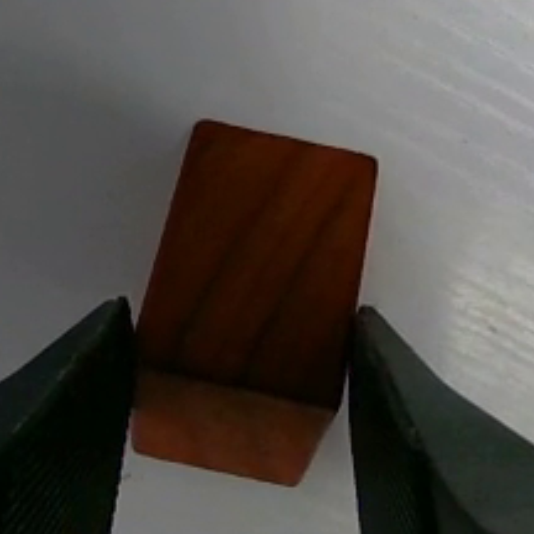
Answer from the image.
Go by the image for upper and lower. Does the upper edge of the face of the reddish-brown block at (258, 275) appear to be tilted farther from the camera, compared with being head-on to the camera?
Yes.
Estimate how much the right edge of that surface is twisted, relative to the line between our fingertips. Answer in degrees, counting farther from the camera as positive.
-2
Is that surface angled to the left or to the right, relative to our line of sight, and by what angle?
3° left.
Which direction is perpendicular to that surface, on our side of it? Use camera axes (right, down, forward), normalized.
[-0.05, -0.16, -0.99]
